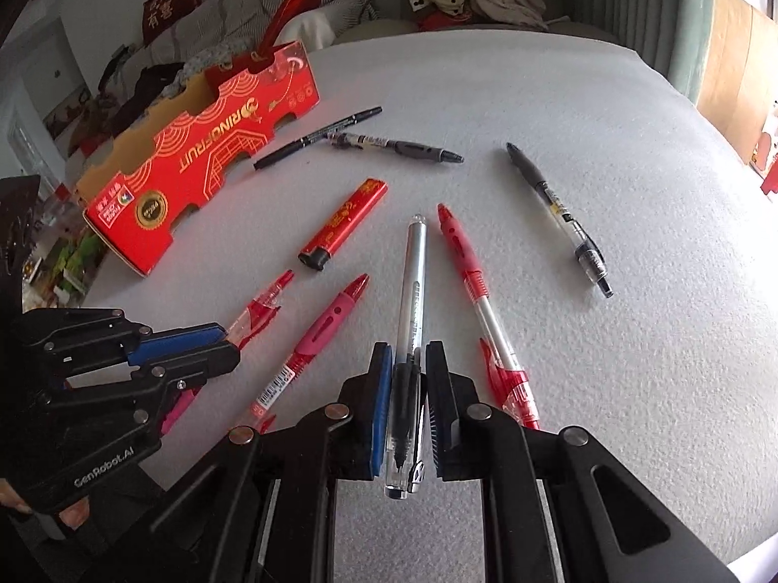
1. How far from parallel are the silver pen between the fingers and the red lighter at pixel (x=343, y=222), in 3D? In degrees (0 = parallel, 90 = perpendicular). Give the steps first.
Ends: upper (x=418, y=214); lower (x=398, y=499)
Axis, lower to upper (right, down, forward): (0.10, -0.85, 0.52)
Other ends: upper (x=381, y=179); lower (x=307, y=266)
Other axis, lower to upper: (0.51, -0.77, 0.37)
Result: 26°.
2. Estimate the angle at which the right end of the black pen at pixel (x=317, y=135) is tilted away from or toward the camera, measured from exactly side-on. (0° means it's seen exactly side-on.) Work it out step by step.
Ends: right (x=381, y=107); left (x=254, y=168)
Axis, left to right (right, down, forward): (0.85, -0.51, 0.13)
Result: Away from the camera by 10°.
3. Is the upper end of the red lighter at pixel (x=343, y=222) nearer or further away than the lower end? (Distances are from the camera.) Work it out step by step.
Ends: upper (x=381, y=179); lower (x=307, y=266)
Axis, lower to upper (right, down, forward): (0.51, -0.77, 0.37)
Result: Further away.
